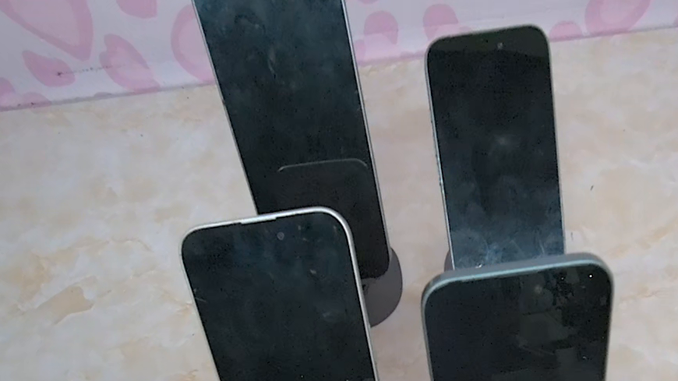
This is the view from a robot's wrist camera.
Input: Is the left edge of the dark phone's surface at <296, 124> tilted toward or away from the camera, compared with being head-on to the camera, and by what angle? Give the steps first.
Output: Normal (right, down, forward): (-0.13, 0.14, -0.98)
Result: 11° away from the camera
